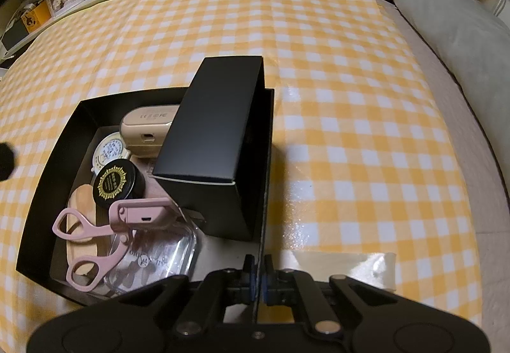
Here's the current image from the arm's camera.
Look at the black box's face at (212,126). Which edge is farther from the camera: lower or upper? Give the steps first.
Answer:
Normal (right, down, forward): (-0.06, -0.48, -0.88)
Result: upper
